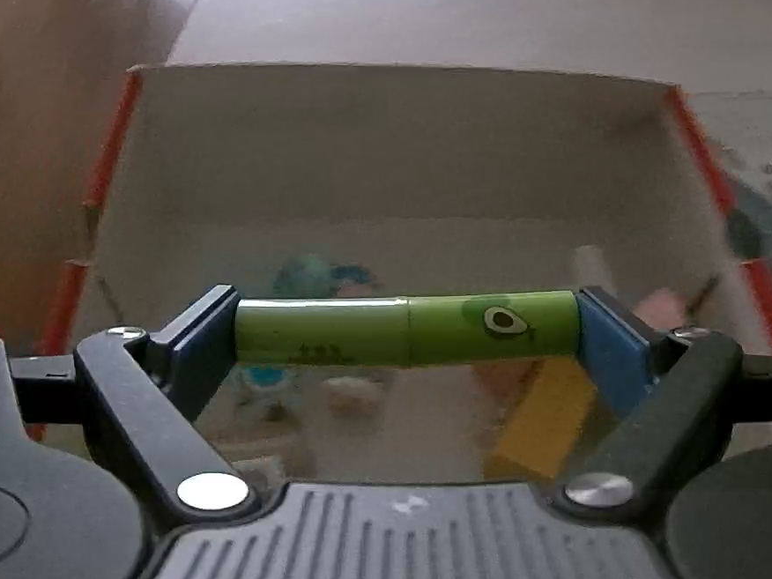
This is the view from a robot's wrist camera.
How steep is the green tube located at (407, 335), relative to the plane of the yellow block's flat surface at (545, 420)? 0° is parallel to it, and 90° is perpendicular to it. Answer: 1°.
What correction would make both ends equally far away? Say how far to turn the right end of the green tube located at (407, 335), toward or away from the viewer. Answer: Turn it 4° toward the viewer.
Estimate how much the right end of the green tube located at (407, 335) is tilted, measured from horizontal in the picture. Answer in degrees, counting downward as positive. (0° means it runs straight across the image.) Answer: -2
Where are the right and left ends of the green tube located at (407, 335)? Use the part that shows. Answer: (579, 323) and (234, 338)
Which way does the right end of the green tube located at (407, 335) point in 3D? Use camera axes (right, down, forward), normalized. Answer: (1.00, -0.04, 0.03)
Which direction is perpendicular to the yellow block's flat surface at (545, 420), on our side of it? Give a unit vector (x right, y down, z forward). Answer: (0.02, -0.52, -0.86)
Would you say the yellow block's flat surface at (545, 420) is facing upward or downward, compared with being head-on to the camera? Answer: Upward.
